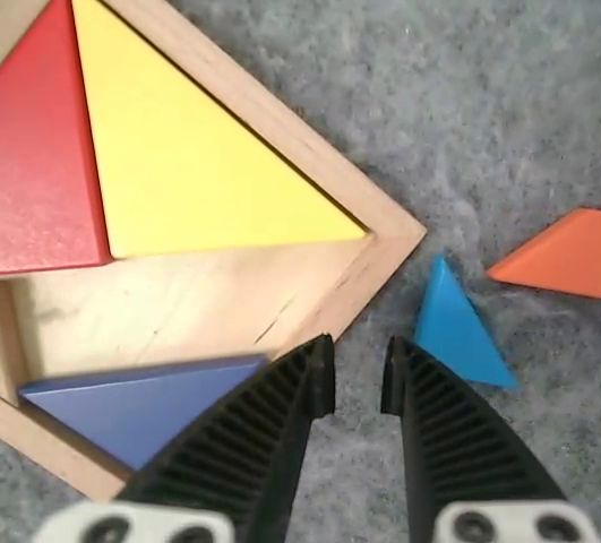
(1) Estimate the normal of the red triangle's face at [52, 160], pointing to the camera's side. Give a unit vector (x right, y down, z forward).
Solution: [-0.06, 0.14, -0.99]
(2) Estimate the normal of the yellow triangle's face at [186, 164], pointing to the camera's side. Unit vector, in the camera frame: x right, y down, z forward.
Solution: [-0.04, 0.15, -0.99]
